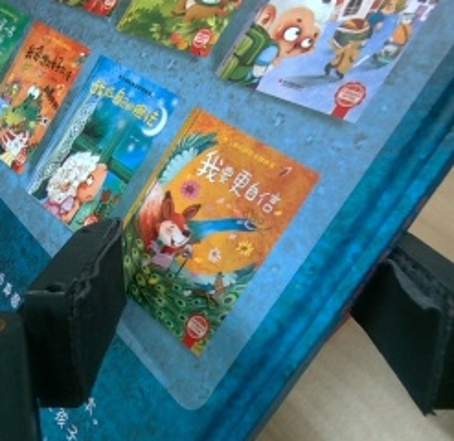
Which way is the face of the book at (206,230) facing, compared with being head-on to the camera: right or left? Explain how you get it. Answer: Normal (right, down, forward): x=-0.43, y=-0.16, z=-0.89
Result: left
